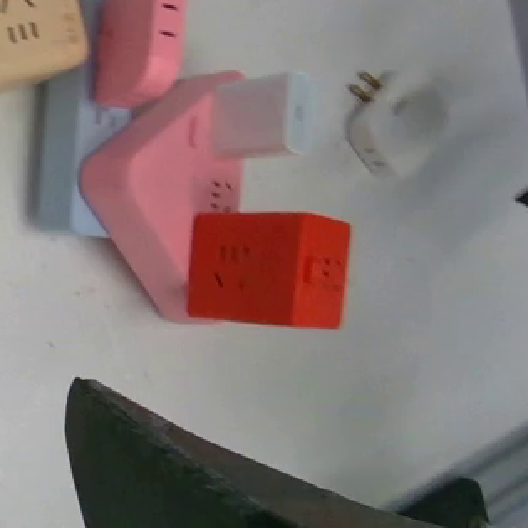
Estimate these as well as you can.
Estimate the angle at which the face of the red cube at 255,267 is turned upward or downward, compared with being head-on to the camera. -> Upward by 5°
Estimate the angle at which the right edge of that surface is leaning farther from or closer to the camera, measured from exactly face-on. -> Closer to the camera by 25°
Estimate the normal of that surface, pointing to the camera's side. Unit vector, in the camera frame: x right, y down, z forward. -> x=-0.41, y=-0.08, z=-0.91
